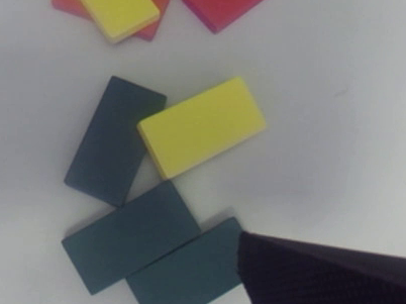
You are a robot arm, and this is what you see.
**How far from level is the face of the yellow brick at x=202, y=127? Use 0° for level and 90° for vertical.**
7 degrees

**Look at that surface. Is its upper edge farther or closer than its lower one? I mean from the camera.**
farther

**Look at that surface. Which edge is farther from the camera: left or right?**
right

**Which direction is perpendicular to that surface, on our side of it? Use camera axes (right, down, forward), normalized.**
[0.28, -0.20, -0.94]

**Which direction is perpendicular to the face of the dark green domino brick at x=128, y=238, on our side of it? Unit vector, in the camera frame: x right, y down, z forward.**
[0.18, -0.21, -0.96]

